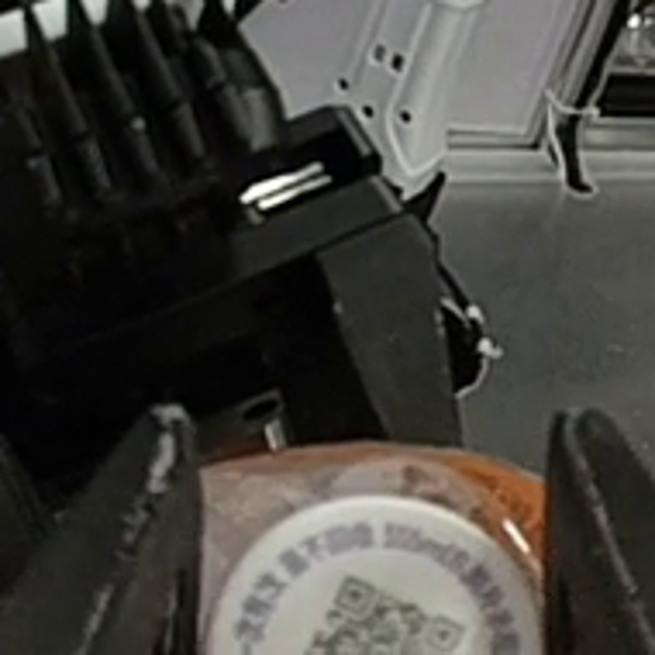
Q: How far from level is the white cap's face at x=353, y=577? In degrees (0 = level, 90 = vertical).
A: 26°
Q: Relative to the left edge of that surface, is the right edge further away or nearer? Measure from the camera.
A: Further away
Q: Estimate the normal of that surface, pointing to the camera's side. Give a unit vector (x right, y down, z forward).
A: (0.20, -0.31, -0.93)
